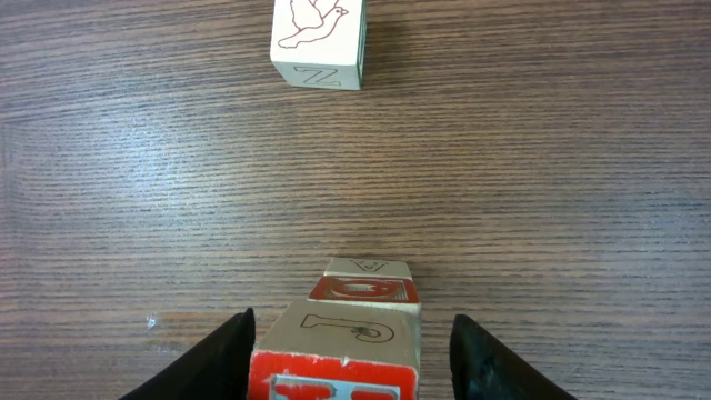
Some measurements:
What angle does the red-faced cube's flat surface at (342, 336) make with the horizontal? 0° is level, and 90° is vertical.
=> 88°.
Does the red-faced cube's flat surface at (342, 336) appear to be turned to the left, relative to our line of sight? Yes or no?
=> No.
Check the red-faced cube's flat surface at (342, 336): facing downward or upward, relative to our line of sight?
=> Up.
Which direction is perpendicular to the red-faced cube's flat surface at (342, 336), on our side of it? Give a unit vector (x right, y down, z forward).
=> [0.08, -1.00, -0.04]
